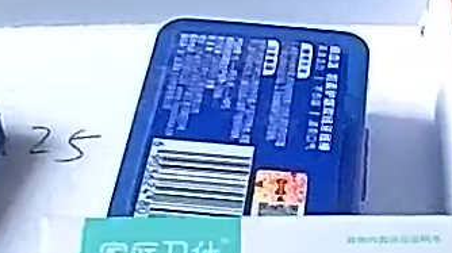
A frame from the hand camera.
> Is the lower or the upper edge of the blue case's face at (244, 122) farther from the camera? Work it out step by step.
Normal (right, down, forward): x=-0.04, y=-0.67, z=-0.74
Result: Upper.
